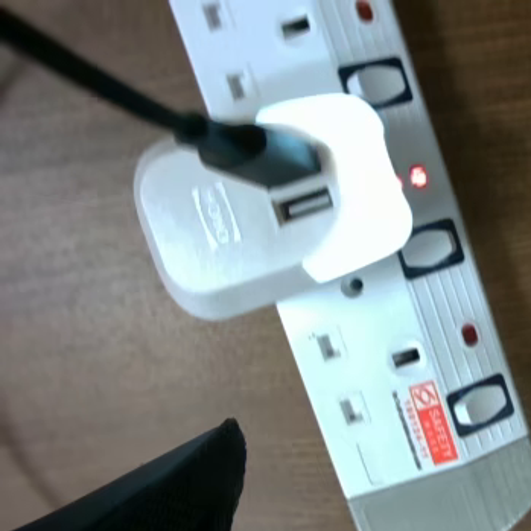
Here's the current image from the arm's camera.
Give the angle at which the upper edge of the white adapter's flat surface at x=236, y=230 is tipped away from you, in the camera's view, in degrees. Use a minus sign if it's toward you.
-3

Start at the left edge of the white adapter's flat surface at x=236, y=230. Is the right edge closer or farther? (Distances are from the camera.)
closer

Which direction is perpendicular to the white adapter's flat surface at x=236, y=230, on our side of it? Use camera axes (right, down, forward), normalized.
[-0.40, 0.11, -0.91]

